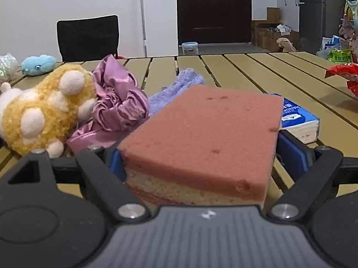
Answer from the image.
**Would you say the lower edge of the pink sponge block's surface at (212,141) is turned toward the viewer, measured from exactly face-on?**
Yes.

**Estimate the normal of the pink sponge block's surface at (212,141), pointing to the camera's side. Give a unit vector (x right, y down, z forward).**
(-0.05, -0.83, -0.55)

